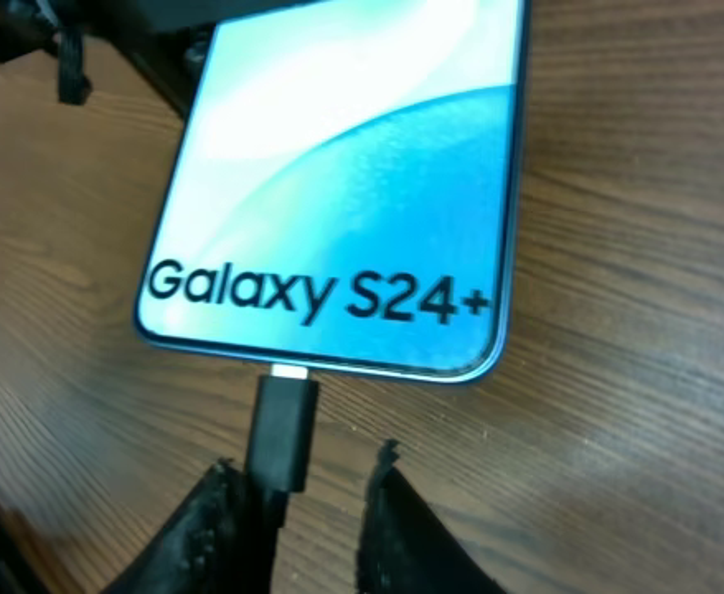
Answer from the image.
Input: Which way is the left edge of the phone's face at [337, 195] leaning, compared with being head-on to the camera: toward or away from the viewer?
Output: away
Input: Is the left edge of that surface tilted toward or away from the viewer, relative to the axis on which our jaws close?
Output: away
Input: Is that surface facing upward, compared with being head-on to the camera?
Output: yes
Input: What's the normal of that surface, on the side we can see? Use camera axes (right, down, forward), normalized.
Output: x=-0.23, y=-0.31, z=-0.92
